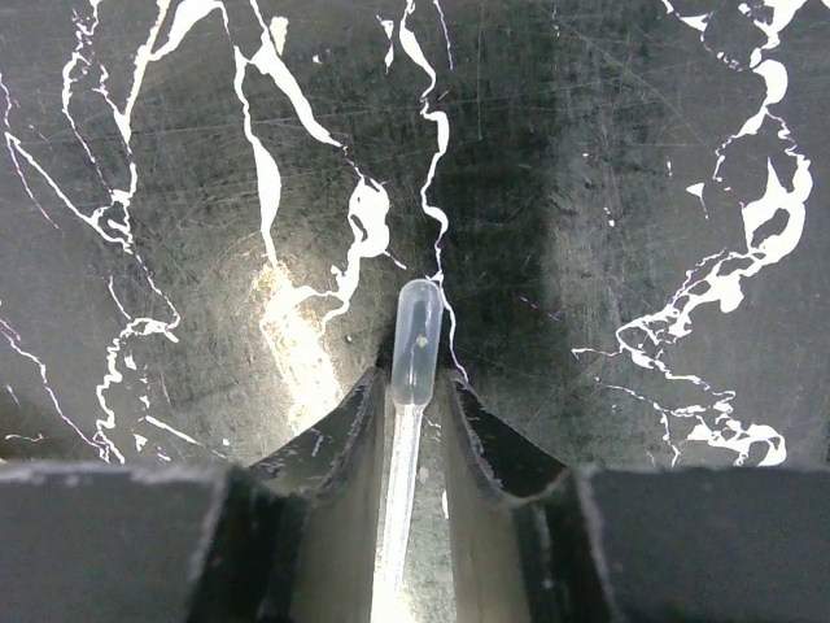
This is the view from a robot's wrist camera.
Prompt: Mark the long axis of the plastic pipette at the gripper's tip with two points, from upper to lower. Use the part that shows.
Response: (422, 279) and (390, 594)

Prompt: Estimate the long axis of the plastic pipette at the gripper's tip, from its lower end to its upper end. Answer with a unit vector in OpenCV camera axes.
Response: x=0.09, y=-0.93, z=-0.36

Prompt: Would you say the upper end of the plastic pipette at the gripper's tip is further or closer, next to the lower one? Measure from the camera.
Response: closer

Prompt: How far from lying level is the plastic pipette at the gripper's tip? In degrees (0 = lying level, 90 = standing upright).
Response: 0 degrees

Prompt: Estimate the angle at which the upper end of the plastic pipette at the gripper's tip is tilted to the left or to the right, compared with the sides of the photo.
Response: right by 6 degrees

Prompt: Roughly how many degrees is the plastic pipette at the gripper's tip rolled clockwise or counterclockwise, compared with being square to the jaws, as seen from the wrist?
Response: CW by 7 degrees

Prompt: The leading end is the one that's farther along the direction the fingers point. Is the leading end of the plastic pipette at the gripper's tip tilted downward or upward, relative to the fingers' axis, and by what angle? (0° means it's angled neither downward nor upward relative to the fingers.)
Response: up by 62 degrees

